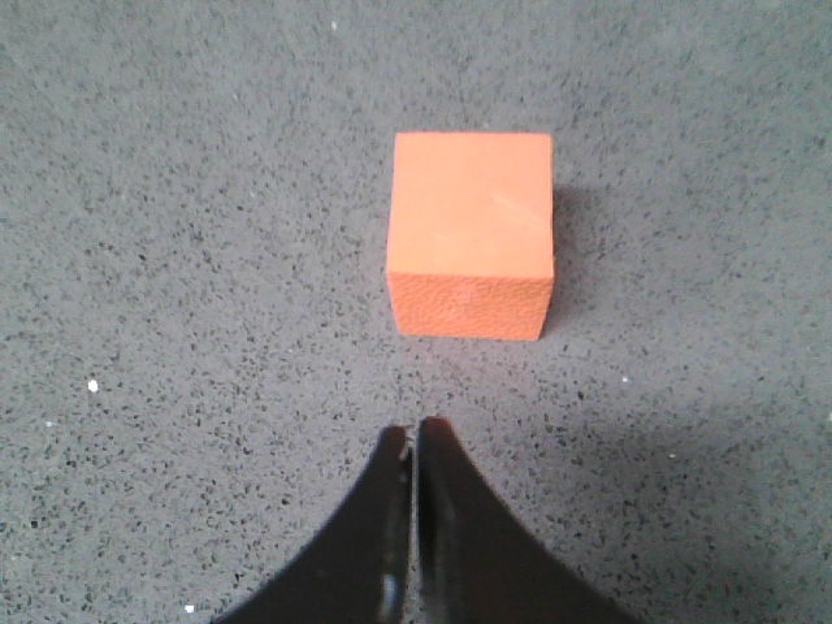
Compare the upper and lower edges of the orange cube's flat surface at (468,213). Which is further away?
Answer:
Upper
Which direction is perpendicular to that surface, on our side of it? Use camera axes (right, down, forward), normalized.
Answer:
[-0.05, -0.42, -0.91]
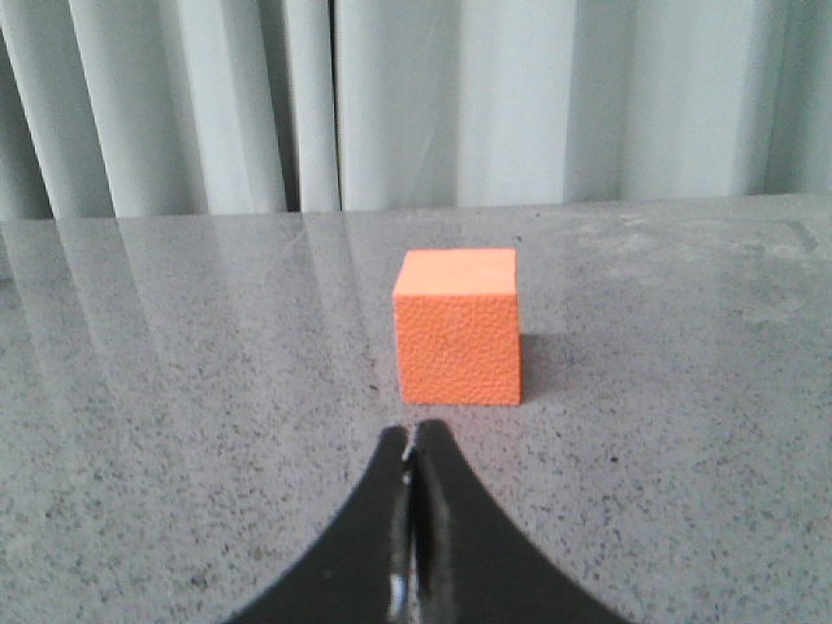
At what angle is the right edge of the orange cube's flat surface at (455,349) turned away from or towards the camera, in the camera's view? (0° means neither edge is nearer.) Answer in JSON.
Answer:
{"direction": "towards", "degrees": 5}
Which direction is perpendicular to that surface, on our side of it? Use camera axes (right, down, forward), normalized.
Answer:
[-0.13, 0.43, -0.89]
